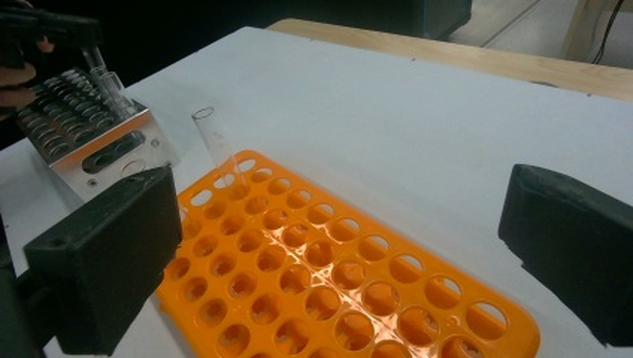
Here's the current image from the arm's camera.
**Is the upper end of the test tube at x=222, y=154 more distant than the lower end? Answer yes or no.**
No

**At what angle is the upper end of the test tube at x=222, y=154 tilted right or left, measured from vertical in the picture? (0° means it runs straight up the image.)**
26 deg left

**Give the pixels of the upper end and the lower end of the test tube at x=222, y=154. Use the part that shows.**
x=199, y=109 and x=243, y=197

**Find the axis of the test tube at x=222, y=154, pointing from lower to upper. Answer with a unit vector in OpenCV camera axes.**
[-0.22, -0.76, -0.61]

